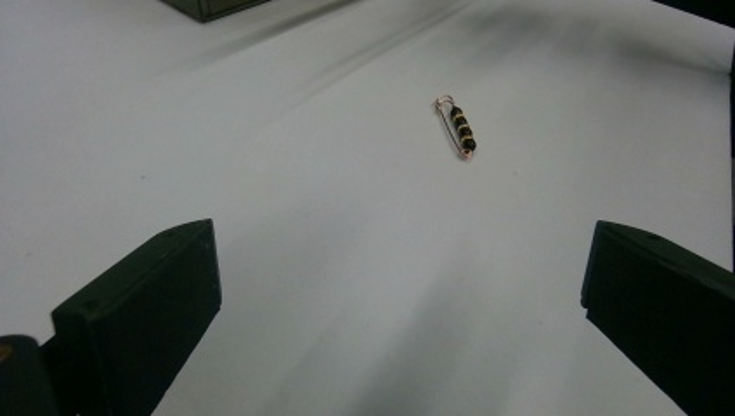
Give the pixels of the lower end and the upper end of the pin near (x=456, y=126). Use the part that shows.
(x=472, y=156) and (x=441, y=96)
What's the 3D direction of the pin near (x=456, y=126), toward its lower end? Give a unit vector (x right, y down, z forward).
(0.17, 0.76, -0.63)
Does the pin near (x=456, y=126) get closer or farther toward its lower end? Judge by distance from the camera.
closer
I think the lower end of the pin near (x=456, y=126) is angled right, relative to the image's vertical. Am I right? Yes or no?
yes
